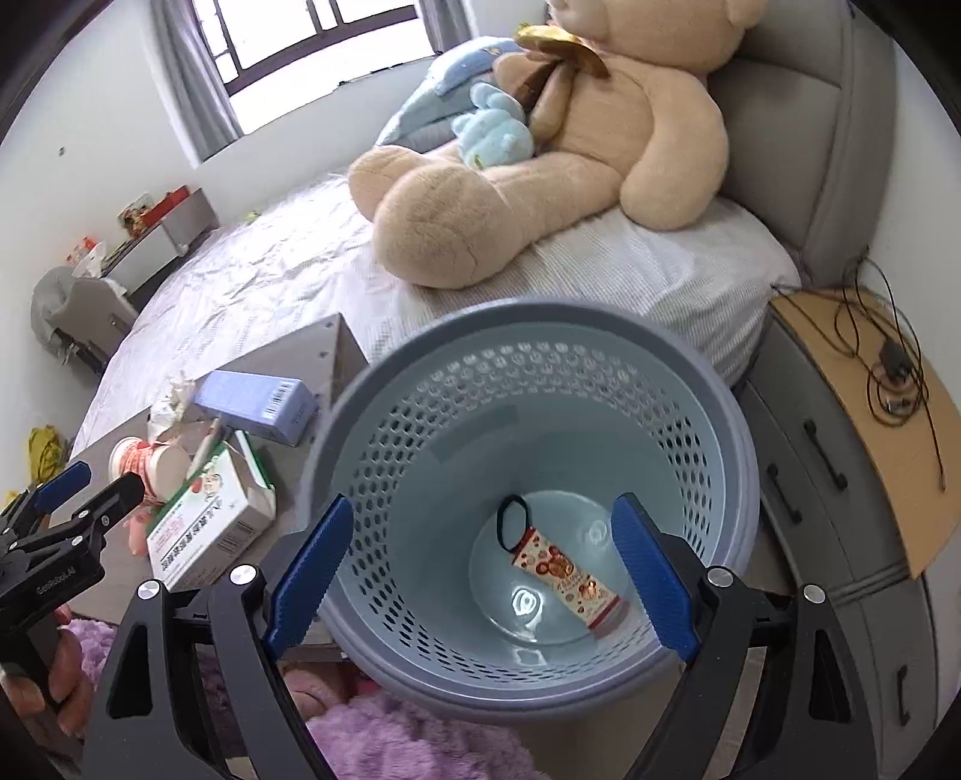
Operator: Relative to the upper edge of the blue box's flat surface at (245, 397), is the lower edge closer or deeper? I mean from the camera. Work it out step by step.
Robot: Normal (right, down, forward): [-0.20, -0.61, -0.76]
Result: closer
